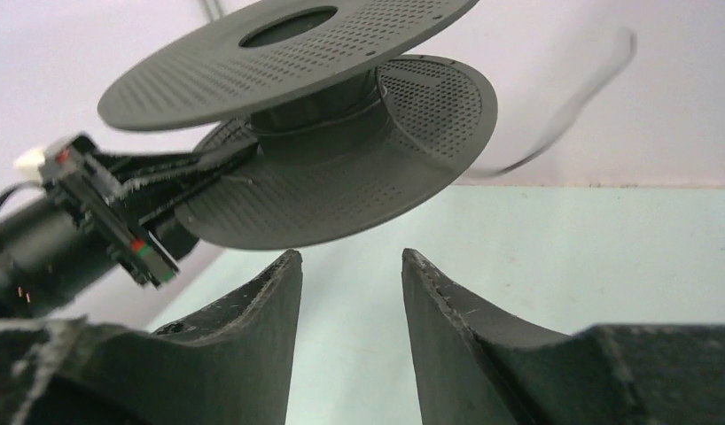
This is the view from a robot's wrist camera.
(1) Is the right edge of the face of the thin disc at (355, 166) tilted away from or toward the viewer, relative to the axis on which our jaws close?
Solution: Toward.
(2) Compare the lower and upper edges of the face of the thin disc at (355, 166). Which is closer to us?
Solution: Lower.
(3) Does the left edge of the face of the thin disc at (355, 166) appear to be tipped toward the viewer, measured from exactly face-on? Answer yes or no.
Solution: No.
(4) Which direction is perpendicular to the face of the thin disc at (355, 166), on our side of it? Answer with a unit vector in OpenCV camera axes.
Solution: [-0.25, -0.72, -0.65]
